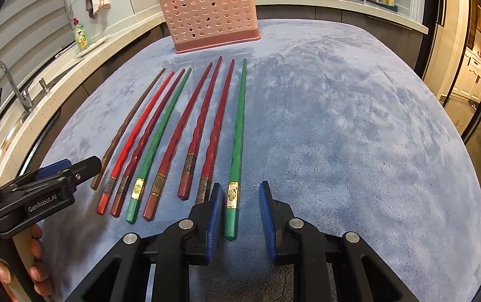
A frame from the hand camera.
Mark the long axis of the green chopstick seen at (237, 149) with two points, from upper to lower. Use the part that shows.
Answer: (245, 59) and (230, 240)
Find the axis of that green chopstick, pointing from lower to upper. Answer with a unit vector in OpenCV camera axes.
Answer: x=0.05, y=-0.77, z=0.64
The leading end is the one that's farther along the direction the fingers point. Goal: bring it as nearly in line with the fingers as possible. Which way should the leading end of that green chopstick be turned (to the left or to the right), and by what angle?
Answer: Turn it left by 3°
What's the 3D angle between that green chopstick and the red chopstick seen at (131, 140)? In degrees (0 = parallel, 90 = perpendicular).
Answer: 2°
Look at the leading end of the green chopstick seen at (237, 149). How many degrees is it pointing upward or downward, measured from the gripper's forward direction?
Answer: Up by 33°
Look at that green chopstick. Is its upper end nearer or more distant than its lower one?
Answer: More distant
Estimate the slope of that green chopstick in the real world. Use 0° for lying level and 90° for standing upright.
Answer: 1°
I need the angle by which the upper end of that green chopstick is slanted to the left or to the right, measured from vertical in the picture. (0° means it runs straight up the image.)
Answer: Right by 5°
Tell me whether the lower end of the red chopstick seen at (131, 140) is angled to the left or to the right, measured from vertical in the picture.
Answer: Left
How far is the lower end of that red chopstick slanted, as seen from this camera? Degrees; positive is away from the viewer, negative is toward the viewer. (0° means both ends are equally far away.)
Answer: -37
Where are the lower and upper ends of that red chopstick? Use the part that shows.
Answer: (100, 213) and (173, 71)
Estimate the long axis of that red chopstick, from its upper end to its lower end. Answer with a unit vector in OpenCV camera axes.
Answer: x=-0.07, y=0.79, z=-0.61
